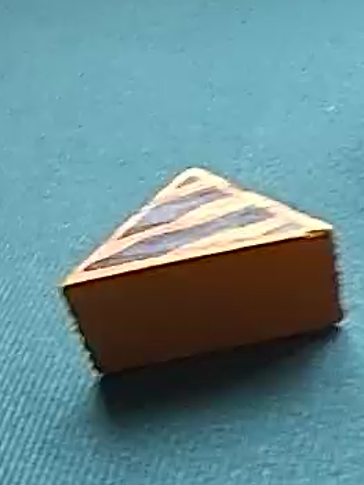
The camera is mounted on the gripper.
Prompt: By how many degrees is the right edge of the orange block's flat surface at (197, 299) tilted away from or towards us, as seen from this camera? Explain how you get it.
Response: Normal (right, down, forward): (0.04, 0.65, -0.76)
Result: Away from us by 5 degrees

